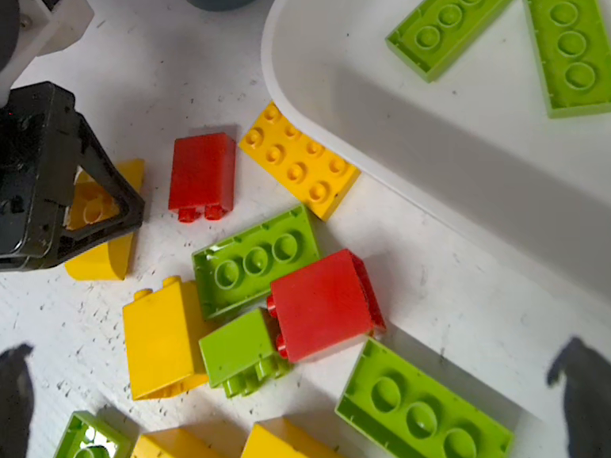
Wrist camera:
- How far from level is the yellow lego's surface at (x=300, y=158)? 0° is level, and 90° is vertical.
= 1°
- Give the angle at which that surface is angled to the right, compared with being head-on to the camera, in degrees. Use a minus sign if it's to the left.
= -19
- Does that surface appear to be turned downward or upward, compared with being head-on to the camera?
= up
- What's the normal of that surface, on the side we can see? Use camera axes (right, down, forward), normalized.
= [-0.30, -0.22, -0.93]
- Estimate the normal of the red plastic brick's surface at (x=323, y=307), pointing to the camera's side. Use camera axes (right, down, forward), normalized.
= [-0.30, -0.20, -0.93]
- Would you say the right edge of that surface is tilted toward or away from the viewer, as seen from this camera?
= toward
